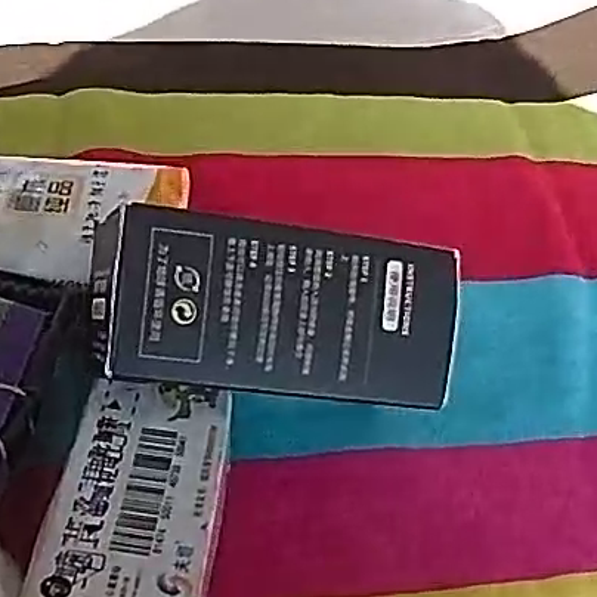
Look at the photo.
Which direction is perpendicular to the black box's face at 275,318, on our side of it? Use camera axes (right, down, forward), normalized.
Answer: (0.35, 0.01, -0.94)
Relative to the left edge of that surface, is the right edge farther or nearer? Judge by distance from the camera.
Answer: Farther
